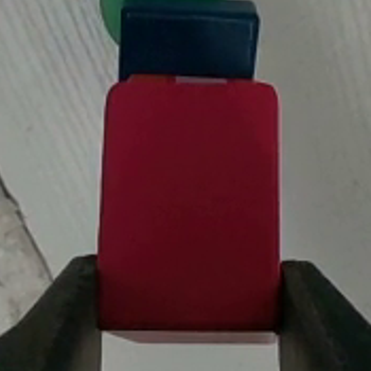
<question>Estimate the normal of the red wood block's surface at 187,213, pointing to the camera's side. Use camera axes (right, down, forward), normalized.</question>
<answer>x=-0.01, y=-0.21, z=-0.98</answer>
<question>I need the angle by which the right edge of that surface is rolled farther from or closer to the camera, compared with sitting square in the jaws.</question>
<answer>Farther from the camera by 1 deg</answer>
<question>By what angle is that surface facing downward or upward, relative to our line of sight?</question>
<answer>Upward by 10 deg</answer>
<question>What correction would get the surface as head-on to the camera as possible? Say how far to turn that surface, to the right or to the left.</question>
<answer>Turn it to the right by 1 deg</answer>
